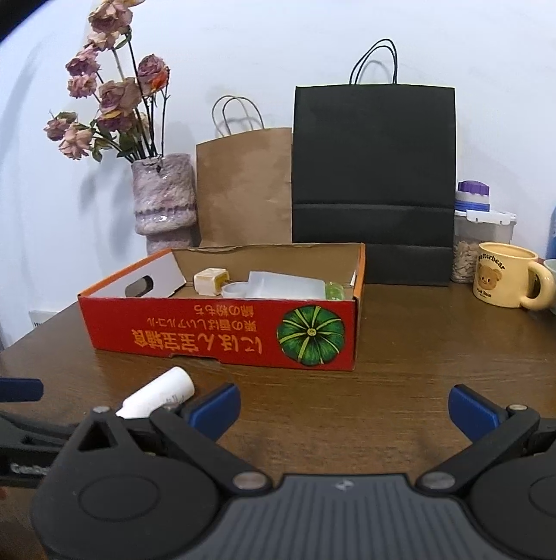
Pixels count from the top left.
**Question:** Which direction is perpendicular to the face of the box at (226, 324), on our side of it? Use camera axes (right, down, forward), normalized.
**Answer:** x=-0.25, y=0.36, z=-0.90

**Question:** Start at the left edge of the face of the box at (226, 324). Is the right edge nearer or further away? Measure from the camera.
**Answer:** nearer

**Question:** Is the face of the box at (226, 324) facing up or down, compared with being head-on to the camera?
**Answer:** down

